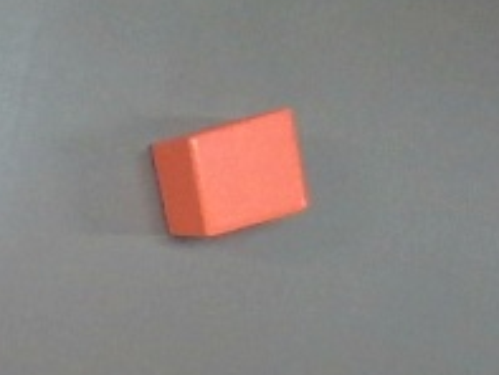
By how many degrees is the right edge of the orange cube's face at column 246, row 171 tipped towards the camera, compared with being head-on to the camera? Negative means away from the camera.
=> -26
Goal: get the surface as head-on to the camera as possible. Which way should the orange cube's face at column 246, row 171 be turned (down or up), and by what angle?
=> turn it 1 degree up
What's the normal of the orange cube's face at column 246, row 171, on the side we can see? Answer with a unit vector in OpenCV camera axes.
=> [0.44, 0.04, -0.90]
